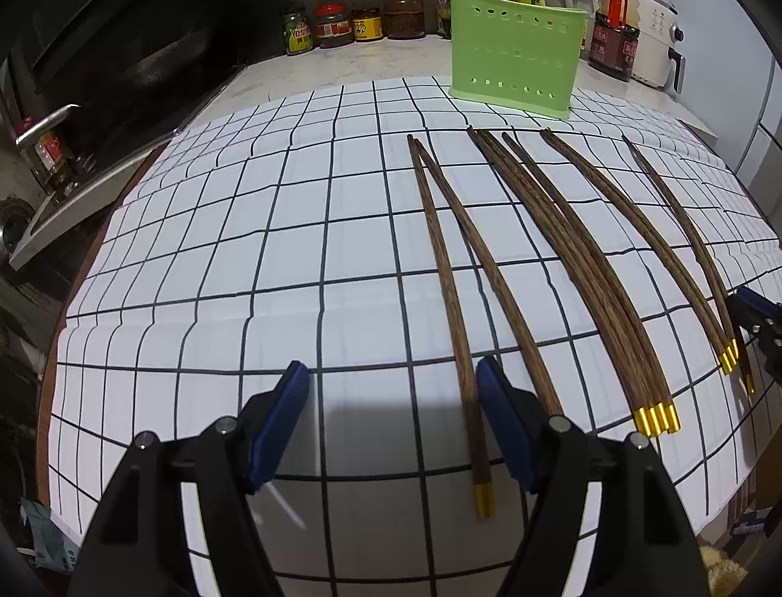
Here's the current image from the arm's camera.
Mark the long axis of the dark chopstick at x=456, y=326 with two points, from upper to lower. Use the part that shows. x=408, y=135 and x=486, y=518
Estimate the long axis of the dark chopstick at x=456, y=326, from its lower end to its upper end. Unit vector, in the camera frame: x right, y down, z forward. x=-0.09, y=-0.85, z=0.52
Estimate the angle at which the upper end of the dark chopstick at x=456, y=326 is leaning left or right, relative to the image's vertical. left by 11°
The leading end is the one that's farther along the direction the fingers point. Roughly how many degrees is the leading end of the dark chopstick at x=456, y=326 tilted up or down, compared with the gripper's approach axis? up by 42°
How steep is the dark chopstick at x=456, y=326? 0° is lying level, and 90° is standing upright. 0°
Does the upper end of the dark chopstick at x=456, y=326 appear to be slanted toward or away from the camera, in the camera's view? away
